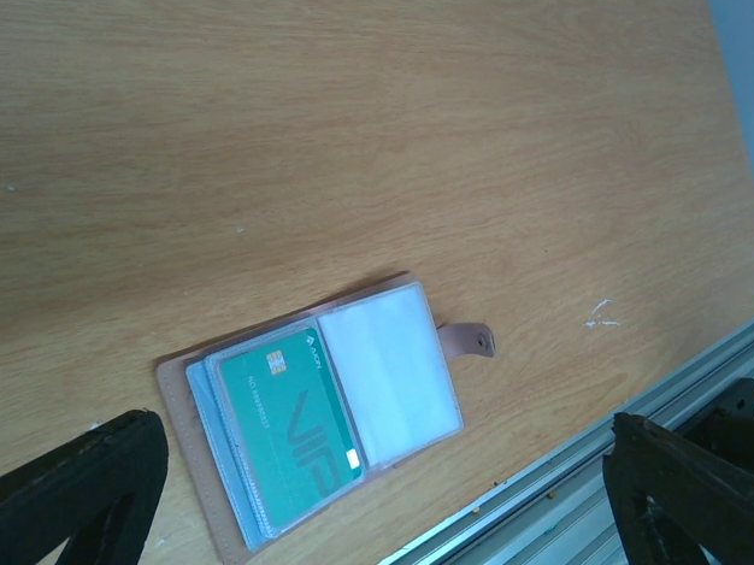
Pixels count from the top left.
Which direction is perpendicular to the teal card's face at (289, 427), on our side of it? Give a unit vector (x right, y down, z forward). (0.53, -0.12, -0.84)
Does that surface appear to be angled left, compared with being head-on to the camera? Nope.
